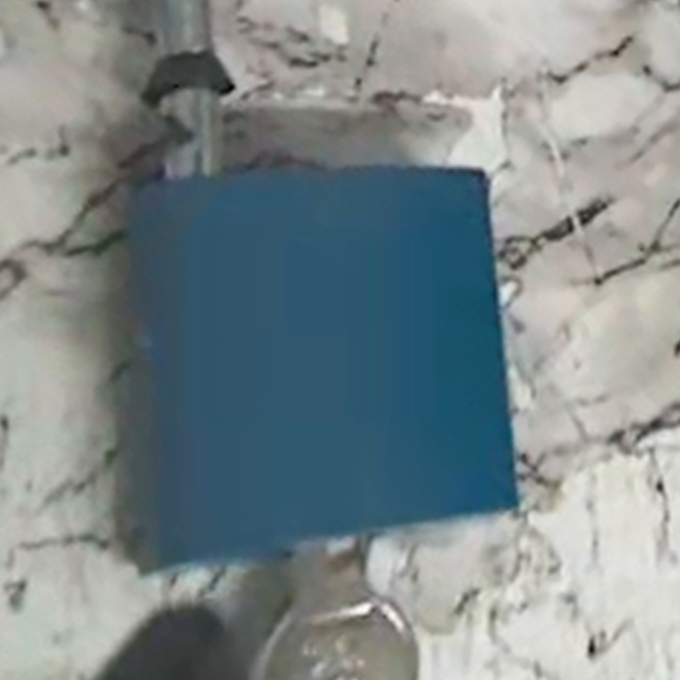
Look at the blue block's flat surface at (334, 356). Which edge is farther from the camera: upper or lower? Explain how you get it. Normal (right, down, forward): [0.46, -0.16, -0.87]
Result: the upper edge
